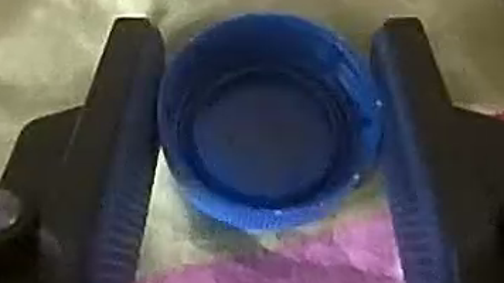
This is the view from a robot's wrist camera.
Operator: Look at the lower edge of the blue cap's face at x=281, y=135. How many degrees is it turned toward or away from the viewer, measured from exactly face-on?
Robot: 2° toward
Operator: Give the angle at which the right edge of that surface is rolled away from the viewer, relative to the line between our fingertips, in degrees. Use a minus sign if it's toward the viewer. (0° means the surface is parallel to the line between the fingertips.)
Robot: -1
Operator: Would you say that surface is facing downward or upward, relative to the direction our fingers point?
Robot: up
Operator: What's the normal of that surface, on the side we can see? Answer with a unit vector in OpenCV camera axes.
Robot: [-0.02, -0.02, -1.00]
